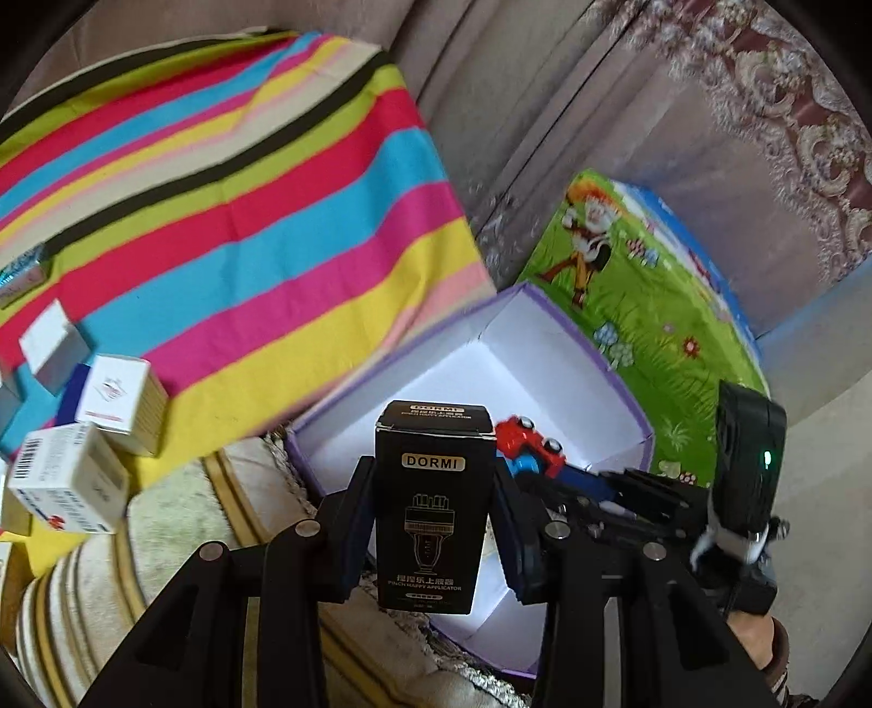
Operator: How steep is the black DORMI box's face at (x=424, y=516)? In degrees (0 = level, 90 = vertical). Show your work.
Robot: Normal (right, down, forward): [-0.07, 0.04, -1.00]
Up: [0.37, -0.50, -0.78]
Result: 43 degrees.
